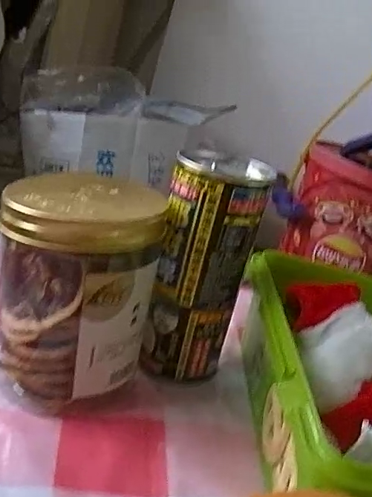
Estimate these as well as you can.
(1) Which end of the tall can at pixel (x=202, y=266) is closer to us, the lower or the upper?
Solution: upper
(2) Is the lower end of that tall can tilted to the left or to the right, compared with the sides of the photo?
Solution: left
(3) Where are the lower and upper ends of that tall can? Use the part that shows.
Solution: (x=178, y=381) and (x=228, y=153)
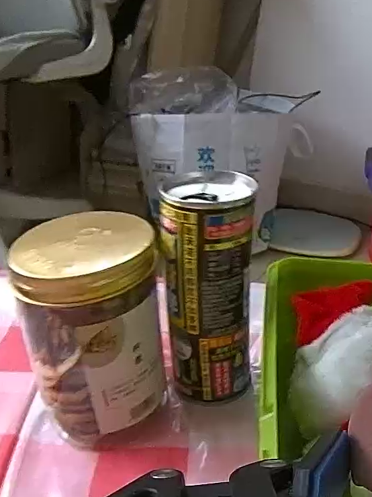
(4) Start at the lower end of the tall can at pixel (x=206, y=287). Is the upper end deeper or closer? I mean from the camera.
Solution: closer
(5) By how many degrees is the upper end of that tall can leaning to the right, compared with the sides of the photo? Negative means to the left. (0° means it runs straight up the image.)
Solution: -2
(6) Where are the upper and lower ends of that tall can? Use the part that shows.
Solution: (x=207, y=171) and (x=213, y=402)
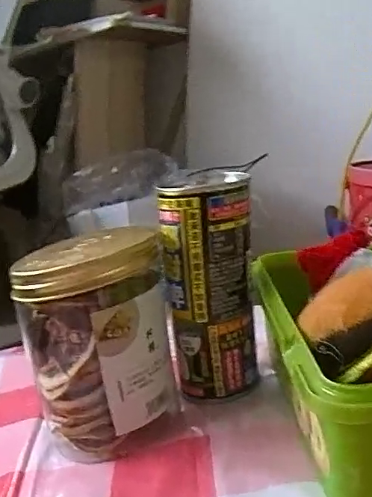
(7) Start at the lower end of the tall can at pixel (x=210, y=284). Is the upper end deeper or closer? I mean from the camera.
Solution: closer
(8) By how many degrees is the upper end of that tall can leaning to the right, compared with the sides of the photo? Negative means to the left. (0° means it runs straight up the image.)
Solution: -5
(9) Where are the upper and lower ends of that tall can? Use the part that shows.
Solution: (x=204, y=169) and (x=223, y=399)
